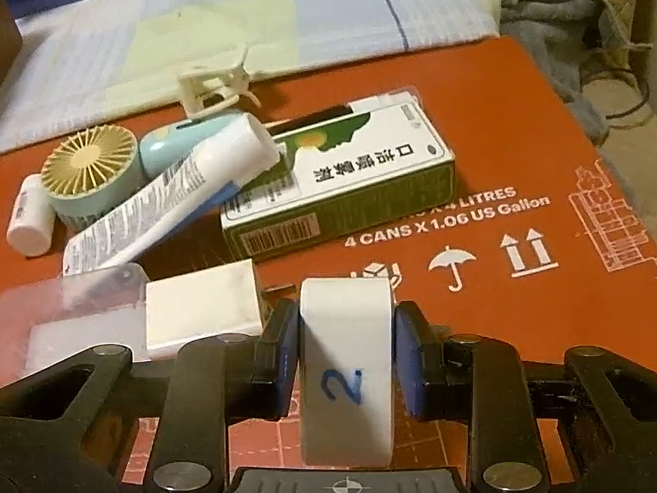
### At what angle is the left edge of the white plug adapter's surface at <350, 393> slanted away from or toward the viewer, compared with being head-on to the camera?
away by 3 deg

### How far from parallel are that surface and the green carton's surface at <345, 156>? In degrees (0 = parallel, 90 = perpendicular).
42 deg

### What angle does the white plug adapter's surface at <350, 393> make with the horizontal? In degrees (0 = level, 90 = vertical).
41 deg

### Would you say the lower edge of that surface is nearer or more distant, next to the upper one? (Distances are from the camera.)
more distant

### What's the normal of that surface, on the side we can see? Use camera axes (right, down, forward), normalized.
(-0.09, 0.07, -0.99)

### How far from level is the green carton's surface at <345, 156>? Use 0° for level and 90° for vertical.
1 deg

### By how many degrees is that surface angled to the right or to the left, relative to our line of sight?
left by 11 deg

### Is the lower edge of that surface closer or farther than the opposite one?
closer

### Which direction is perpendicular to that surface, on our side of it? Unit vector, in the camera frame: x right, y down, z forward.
(-0.15, -0.61, -0.78)

